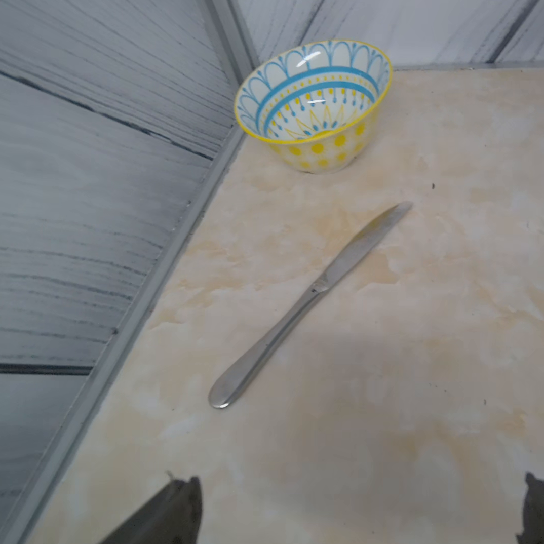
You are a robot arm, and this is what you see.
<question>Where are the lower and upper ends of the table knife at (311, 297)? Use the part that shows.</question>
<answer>(210, 404) and (406, 197)</answer>
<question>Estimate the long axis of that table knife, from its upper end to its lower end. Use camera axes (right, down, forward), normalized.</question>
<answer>(-0.72, 0.67, -0.17)</answer>
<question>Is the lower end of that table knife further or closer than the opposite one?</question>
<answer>closer</answer>
